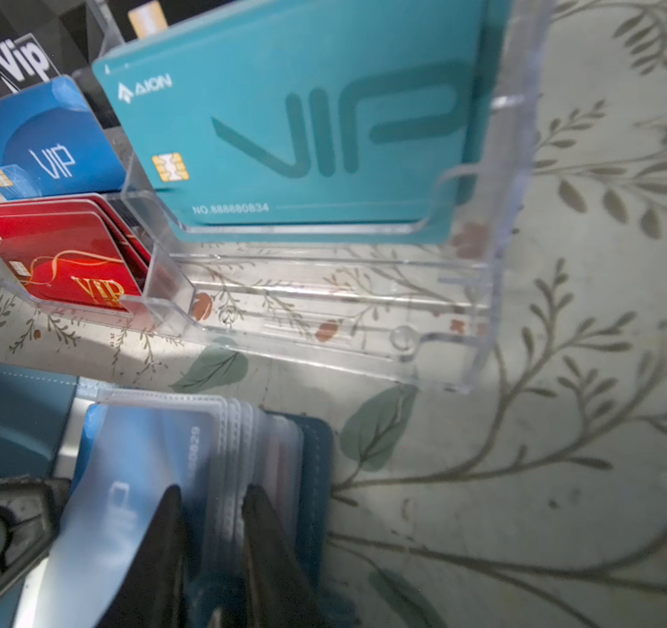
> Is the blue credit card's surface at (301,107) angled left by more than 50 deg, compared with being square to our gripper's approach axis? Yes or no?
no
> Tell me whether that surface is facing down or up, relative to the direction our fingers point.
down
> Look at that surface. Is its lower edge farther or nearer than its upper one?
farther
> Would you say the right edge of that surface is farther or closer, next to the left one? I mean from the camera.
closer
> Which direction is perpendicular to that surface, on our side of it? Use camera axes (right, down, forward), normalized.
(-0.22, 0.76, -0.61)
